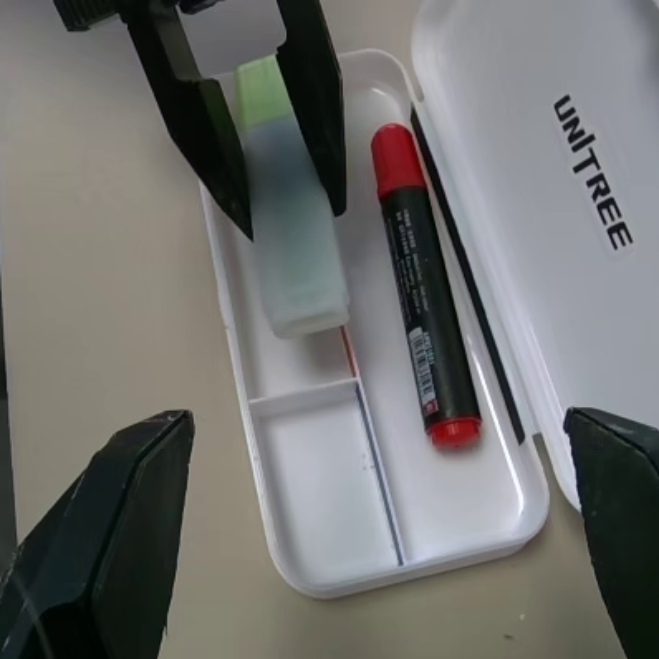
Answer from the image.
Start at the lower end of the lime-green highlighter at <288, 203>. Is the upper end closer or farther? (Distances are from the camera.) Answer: Farther.
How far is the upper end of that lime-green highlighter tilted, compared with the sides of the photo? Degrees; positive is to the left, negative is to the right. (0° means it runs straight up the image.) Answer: 12
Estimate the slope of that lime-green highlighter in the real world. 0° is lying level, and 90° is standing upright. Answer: 0°.
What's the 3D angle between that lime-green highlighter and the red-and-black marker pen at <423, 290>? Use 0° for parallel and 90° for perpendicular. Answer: 3°.
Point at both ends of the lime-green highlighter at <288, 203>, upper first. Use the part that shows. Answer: <257, 59> and <315, 332>
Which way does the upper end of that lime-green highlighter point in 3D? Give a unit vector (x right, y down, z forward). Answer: (-0.20, -0.89, 0.41)
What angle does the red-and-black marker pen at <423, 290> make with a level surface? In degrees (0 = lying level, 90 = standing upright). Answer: 1°.
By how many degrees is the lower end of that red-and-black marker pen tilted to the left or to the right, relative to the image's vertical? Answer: Right by 12°.
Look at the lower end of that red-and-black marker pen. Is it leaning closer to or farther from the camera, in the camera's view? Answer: Closer.
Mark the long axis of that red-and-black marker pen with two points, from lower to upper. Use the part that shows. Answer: <457, 447> and <386, 125>
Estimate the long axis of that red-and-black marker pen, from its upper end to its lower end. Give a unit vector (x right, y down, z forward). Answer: (0.15, 0.89, -0.42)
